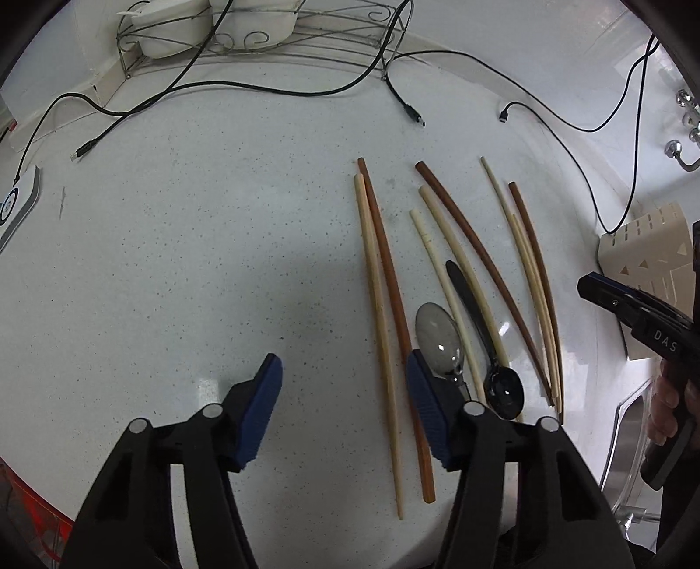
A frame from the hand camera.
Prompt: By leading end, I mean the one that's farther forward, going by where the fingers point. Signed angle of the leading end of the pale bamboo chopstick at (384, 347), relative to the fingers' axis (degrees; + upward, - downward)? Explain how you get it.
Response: Ends: upper (358, 174); lower (400, 519)
Axis, lower to upper (right, down, forward): [-0.12, -0.97, 0.19]
Fingers: [-0.02, -0.23, 0.97]
Result: 65

